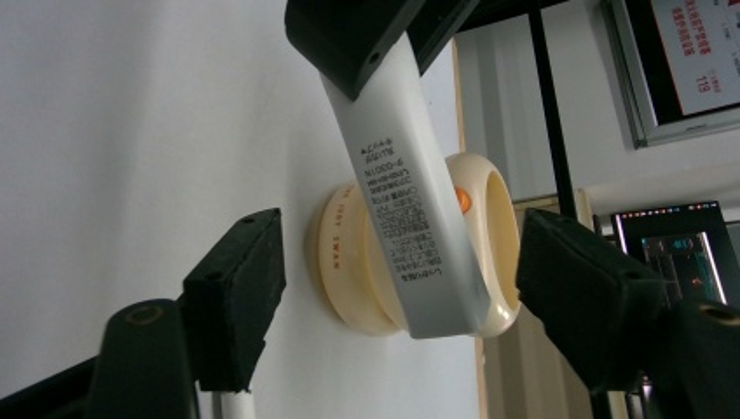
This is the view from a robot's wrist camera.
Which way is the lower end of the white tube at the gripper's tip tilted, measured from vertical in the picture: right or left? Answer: Right
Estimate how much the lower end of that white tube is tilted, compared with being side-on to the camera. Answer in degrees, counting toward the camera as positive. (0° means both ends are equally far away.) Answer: -6
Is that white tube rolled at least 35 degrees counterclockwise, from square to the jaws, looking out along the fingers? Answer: No
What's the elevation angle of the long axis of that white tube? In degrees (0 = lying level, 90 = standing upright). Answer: 4 degrees
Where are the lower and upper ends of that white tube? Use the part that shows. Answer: (x=458, y=337) and (x=362, y=50)
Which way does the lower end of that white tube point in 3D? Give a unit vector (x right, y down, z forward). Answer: x=0.33, y=0.94, z=0.10
